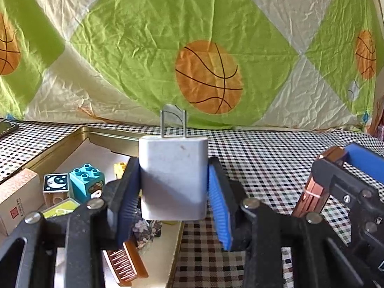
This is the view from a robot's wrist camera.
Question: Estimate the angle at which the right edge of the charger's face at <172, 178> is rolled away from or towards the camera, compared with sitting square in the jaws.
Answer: Towards the camera by 3°.

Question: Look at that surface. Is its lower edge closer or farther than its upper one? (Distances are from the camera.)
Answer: Farther.

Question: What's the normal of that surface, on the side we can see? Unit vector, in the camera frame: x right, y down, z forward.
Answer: (0.06, 0.18, -0.98)

